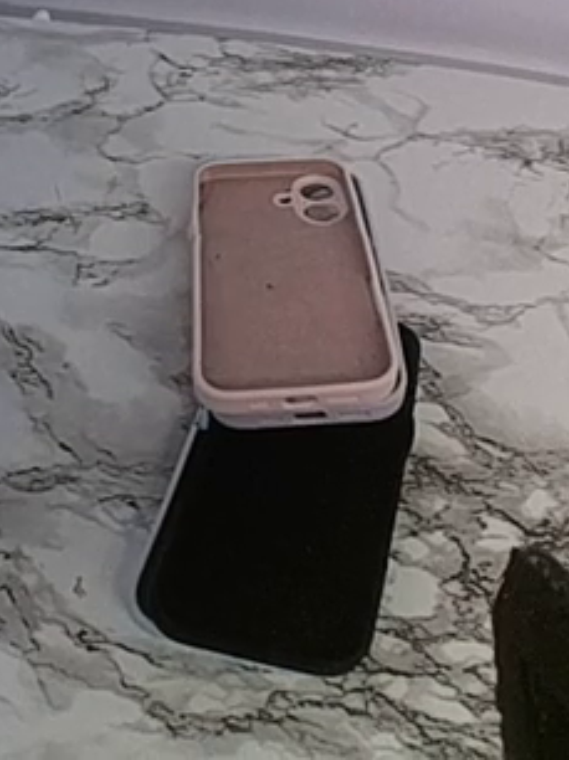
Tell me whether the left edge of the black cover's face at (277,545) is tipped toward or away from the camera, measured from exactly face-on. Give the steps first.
Normal (right, down, forward): [0.17, -0.51, -0.85]
Result: Toward
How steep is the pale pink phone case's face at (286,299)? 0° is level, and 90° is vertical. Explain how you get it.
Normal (right, down, forward): [0.03, -0.64, -0.77]
Up: [0.14, -0.54, -0.83]
Result: 9°
